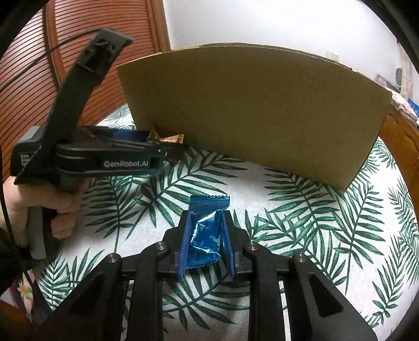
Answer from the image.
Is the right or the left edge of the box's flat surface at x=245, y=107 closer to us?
the right edge
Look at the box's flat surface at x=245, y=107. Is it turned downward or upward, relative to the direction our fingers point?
downward
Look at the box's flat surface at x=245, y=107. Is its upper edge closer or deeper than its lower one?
closer
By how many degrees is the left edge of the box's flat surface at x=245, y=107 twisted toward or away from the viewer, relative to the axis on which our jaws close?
away from the viewer by 27°
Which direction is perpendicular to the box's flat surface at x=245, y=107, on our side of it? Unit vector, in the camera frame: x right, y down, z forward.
x=-0.43, y=0.69, z=-0.58
